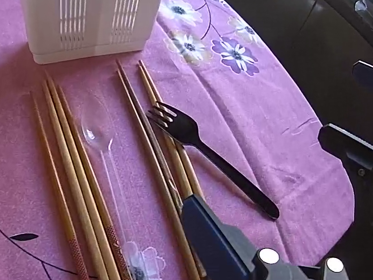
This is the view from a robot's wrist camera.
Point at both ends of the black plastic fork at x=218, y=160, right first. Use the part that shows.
x=278, y=217 and x=152, y=105
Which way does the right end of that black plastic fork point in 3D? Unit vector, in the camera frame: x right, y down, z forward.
x=0.77, y=0.63, z=0.04
